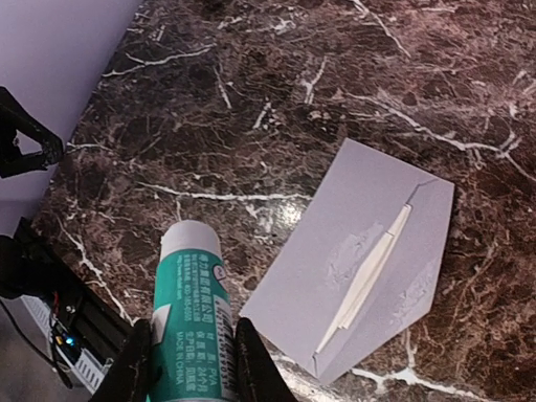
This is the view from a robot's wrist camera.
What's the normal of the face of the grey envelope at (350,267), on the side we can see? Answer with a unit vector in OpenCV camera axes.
(-0.42, -0.27, -0.87)
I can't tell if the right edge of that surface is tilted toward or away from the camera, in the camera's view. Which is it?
toward
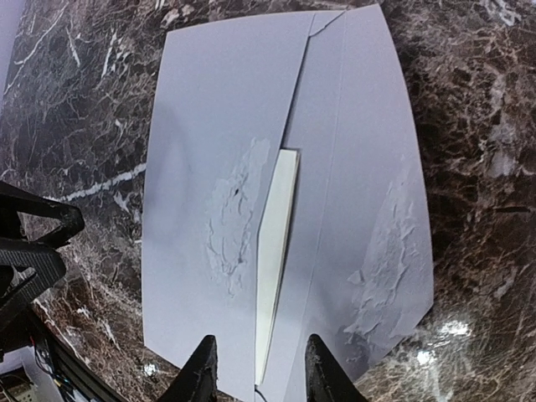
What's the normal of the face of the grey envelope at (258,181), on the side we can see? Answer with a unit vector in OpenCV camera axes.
(-0.43, 0.06, -0.90)
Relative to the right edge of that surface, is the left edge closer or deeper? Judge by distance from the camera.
deeper
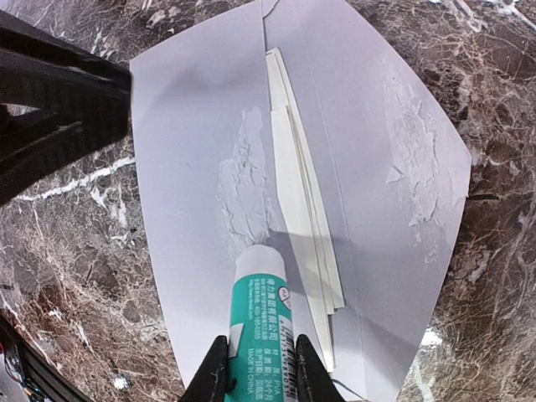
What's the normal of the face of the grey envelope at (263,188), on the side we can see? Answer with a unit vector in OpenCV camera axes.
(-0.33, 0.00, -0.94)
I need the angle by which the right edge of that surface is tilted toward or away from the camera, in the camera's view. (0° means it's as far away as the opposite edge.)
20 degrees toward
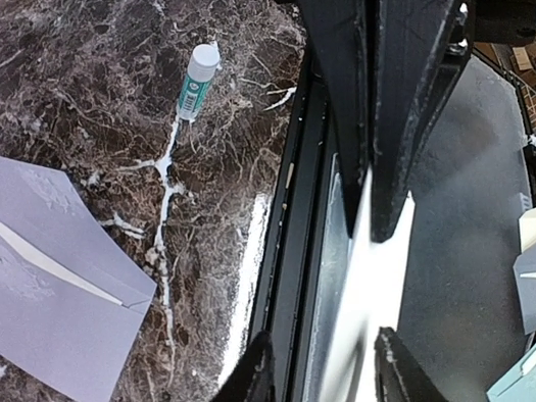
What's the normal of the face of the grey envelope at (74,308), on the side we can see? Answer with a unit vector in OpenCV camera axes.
(0.35, -0.30, -0.89)
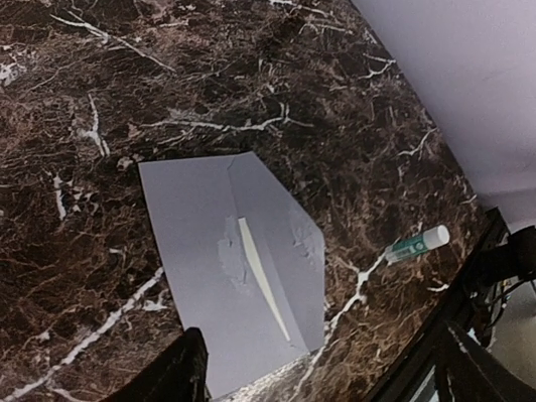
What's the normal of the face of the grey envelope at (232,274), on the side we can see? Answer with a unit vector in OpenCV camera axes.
(0.49, -0.34, -0.80)
